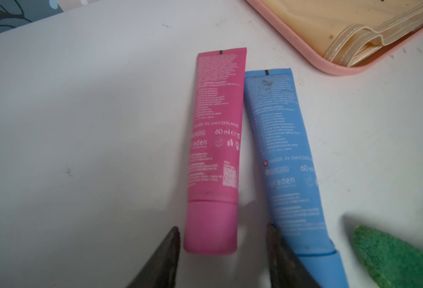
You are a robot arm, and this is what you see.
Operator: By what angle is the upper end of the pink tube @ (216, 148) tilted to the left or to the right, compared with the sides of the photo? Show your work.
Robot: Ends: upper (220, 46); lower (211, 255)
Result: Right by 2°.
